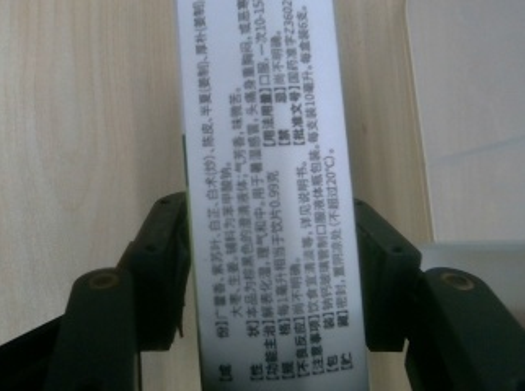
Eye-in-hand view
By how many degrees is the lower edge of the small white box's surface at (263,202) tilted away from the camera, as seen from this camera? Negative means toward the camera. -1
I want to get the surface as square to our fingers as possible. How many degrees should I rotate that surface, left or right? 0°
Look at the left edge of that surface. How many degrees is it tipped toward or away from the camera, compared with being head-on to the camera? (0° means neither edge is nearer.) Toward by 7°
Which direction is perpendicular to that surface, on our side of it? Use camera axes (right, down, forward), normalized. x=0.11, y=-0.04, z=-0.99
